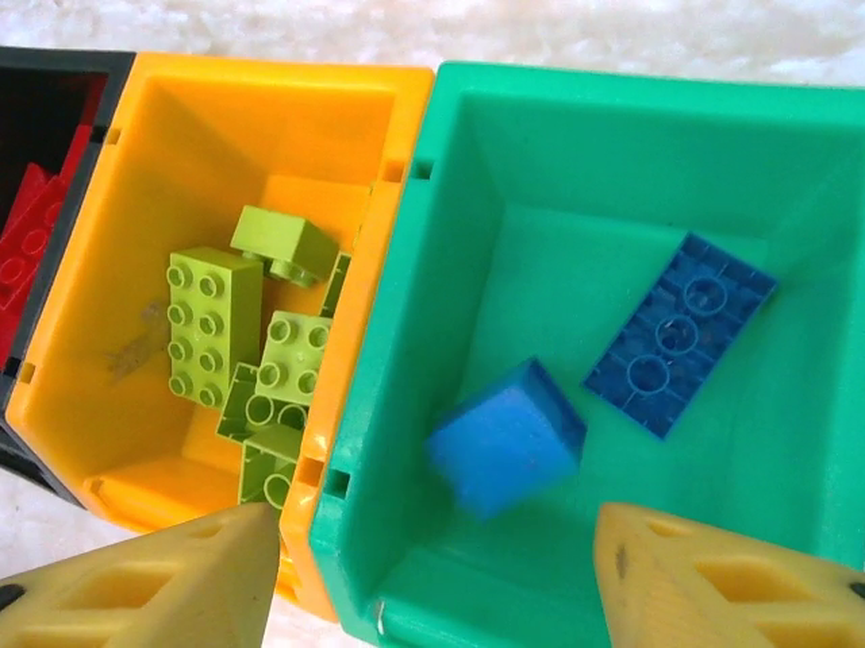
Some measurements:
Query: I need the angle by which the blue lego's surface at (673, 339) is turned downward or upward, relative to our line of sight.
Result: up by 9 degrees
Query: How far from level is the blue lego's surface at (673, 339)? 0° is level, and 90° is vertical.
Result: 2 degrees
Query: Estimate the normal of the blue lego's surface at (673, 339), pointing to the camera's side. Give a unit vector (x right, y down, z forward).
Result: (-0.31, -0.19, -0.93)
